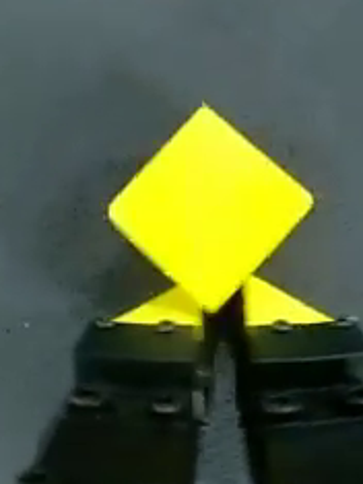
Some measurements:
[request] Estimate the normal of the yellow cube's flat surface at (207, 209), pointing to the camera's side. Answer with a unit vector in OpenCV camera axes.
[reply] [-0.05, 0.07, -1.00]
